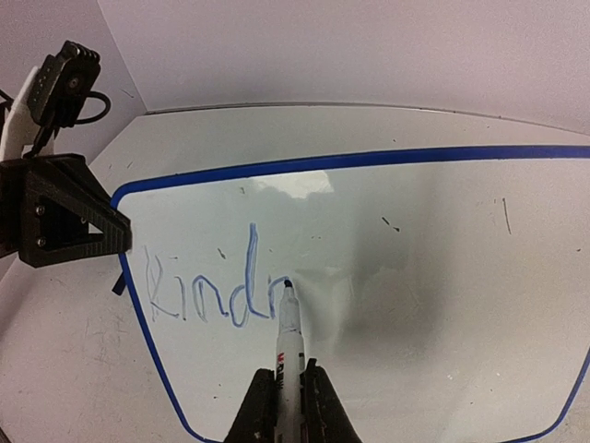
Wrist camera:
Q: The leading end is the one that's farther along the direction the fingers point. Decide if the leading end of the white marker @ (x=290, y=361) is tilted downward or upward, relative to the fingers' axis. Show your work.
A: Ends: upper (x=291, y=280); lower (x=288, y=442)
Axis, lower to upper (right, down, forward): x=-0.01, y=-0.26, z=0.97
Fingers: x=-0.02, y=-0.44, z=0.90
Result: down
